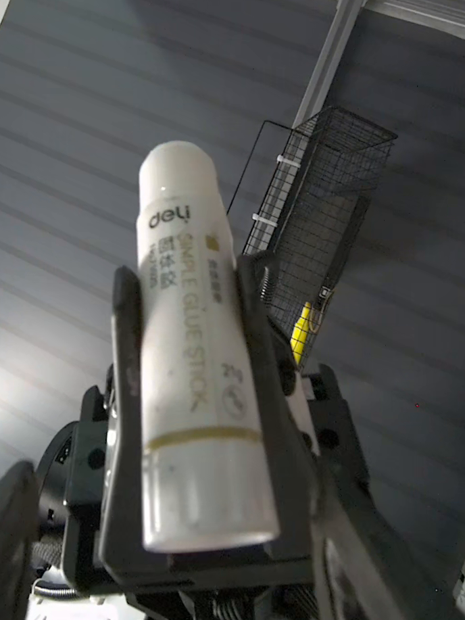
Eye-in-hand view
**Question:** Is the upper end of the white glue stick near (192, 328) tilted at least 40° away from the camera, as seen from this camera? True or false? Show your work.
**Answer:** Ends: upper (180, 141); lower (205, 550)
Axis, lower to upper (right, down, forward): x=-0.10, y=-0.91, z=0.40
Result: false

